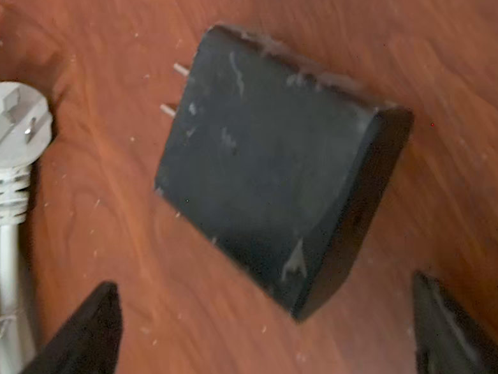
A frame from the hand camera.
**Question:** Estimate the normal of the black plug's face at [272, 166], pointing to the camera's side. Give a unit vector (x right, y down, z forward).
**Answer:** (-0.58, 0.14, -0.80)

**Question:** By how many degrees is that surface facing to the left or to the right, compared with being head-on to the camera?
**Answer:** to the left by 32 degrees

